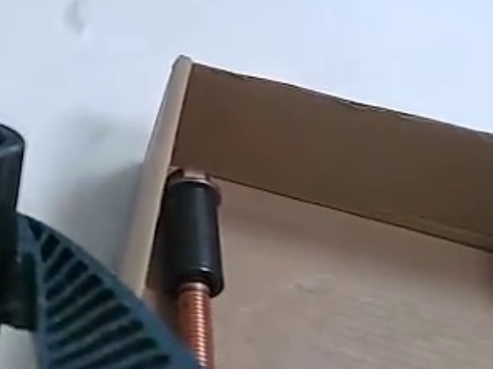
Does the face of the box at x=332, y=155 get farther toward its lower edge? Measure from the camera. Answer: Yes
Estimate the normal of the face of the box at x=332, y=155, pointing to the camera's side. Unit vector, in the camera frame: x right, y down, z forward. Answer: (-0.08, 0.69, -0.72)
